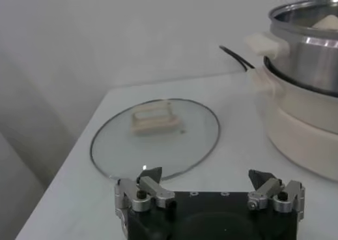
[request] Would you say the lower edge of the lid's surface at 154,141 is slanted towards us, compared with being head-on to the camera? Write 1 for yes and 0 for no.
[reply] 1
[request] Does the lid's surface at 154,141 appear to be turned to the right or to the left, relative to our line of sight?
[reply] Left.
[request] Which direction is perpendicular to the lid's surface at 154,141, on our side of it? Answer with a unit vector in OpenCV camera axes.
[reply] x=-0.18, y=-0.82, z=-0.55
